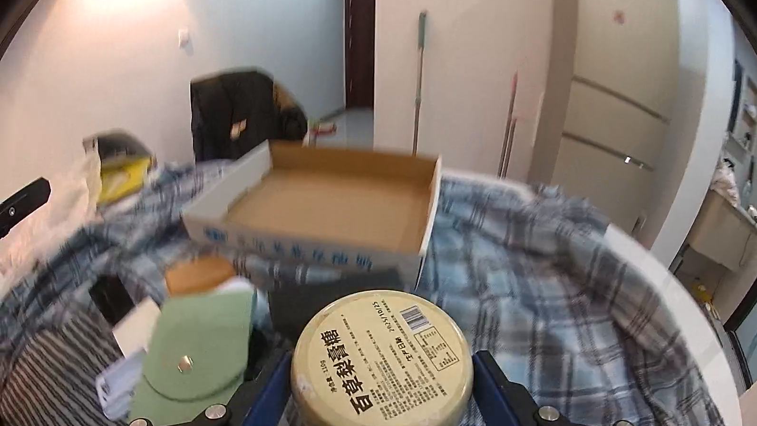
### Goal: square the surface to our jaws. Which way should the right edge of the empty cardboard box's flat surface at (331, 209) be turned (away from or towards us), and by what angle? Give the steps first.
Normal (right, down, forward): [0.02, -0.82, -0.57]
Line between the fingertips: [1.00, 0.00, 0.00]
Result: Turn it towards us by 1 degree

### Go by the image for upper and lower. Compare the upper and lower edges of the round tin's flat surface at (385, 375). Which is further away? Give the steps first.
Normal (right, down, forward): [0.03, -0.83, -0.56]
Result: The upper edge

